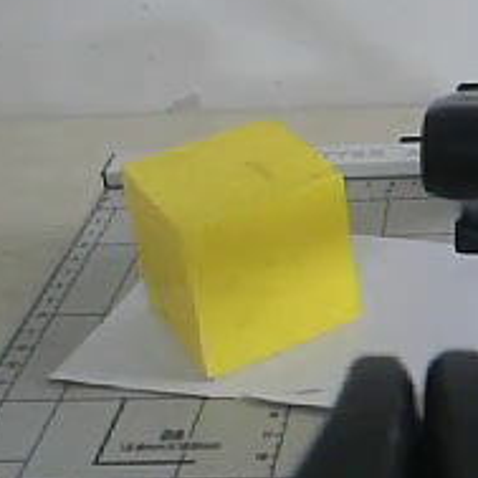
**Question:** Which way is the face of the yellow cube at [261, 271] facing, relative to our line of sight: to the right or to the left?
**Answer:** to the right

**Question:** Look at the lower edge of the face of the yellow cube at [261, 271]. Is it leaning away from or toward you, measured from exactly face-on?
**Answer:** away from me

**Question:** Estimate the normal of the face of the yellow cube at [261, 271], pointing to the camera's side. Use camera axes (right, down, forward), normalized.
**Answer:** [0.39, 0.41, -0.83]

